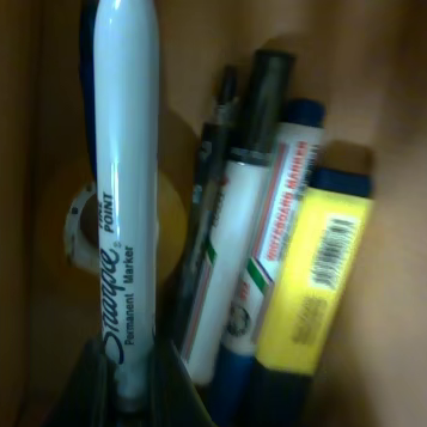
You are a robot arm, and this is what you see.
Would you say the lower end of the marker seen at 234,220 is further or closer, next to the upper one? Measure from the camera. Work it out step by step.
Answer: Ends: lower 191,382; upper 277,52
Axis, upper to lower (right, down, forward): [-0.23, 0.95, 0.22]
Result: further
